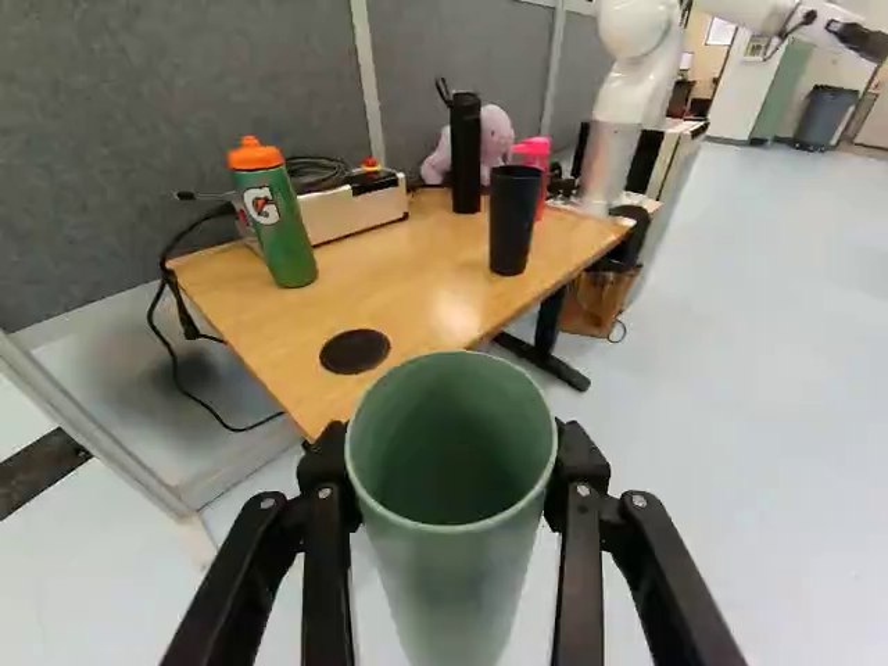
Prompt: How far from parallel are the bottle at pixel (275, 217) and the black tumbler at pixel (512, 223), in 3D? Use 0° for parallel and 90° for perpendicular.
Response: 4 deg

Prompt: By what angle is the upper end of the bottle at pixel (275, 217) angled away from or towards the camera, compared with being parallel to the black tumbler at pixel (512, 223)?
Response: away from the camera by 4 deg

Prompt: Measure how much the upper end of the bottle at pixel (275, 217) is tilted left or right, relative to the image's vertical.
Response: left by 20 deg

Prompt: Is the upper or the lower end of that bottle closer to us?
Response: the upper end

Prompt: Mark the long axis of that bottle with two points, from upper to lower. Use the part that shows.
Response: (245, 136) and (301, 286)

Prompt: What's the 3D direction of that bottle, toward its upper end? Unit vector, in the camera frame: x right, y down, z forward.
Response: x=-0.06, y=-0.80, z=-0.60

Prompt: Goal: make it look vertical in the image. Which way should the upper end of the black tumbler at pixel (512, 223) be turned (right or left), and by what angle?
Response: turn it left by 7 deg

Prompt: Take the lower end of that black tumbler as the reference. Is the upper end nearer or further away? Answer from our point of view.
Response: nearer

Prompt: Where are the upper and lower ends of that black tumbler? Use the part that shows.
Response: (519, 165) and (505, 275)

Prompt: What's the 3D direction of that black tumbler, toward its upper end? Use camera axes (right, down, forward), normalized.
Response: x=-0.02, y=-0.75, z=-0.66

